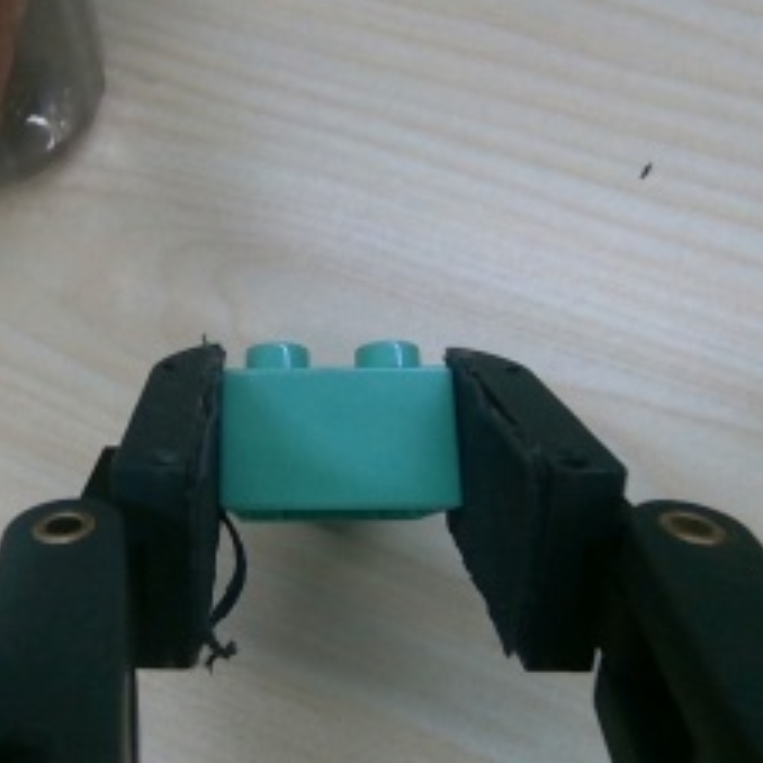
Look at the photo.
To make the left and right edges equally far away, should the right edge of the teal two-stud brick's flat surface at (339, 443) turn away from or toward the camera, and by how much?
Turn it toward the camera by 5 degrees
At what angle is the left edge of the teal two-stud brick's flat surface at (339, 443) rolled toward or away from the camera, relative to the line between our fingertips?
0 degrees
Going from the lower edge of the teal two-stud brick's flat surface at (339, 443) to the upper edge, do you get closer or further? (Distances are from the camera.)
Further
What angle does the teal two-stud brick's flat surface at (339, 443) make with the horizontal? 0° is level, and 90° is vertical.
2 degrees
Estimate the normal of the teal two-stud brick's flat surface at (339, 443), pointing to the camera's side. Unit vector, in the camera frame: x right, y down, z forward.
(0.14, -0.26, -0.96)
